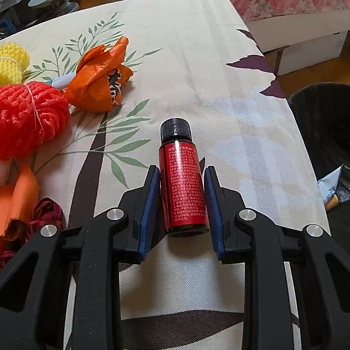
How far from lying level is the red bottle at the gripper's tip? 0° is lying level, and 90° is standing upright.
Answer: 1°
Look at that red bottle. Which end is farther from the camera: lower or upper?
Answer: upper
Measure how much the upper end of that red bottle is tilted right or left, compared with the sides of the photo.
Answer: 6° left
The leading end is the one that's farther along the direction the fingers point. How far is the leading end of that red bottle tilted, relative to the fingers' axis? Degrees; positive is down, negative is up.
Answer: -34
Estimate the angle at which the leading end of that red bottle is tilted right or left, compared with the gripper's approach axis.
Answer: 7° left
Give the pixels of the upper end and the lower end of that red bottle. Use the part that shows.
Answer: (174, 118) and (187, 236)
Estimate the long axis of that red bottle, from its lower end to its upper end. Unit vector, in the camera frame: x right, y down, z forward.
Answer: x=-0.09, y=-0.89, z=0.44
